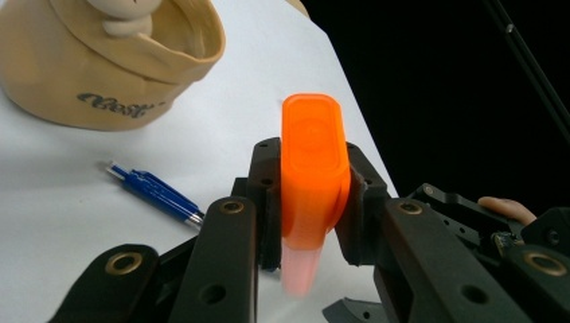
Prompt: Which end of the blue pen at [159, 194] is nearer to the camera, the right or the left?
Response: The left end.

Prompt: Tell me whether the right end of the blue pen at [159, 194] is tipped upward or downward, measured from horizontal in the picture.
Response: Downward.

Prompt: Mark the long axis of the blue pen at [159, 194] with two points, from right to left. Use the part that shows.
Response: [204, 222] and [110, 164]

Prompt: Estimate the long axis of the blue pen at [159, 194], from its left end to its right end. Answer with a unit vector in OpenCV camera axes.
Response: x=0.63, y=0.58, z=0.52

